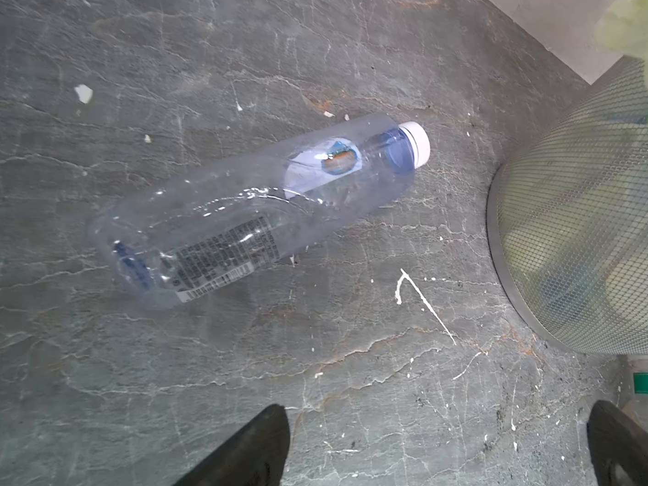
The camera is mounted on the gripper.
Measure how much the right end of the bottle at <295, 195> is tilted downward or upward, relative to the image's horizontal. 25 degrees upward.
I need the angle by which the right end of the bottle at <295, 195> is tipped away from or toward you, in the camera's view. 22 degrees away from me.
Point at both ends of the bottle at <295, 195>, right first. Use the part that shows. <426, 134> and <116, 278>
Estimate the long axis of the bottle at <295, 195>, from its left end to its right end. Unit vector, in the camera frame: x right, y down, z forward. x=0.82, y=-0.48, z=0.31
